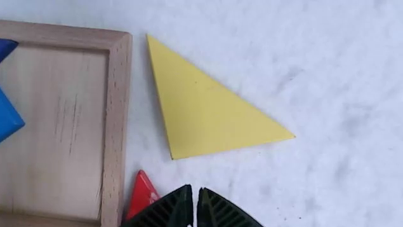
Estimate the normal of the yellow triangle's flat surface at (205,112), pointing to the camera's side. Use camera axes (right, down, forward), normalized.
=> (-0.02, -0.01, -1.00)
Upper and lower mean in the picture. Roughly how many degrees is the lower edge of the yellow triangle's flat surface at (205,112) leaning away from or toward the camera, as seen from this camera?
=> 1° toward the camera.
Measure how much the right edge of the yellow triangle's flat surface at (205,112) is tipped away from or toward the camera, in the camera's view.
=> 0°.
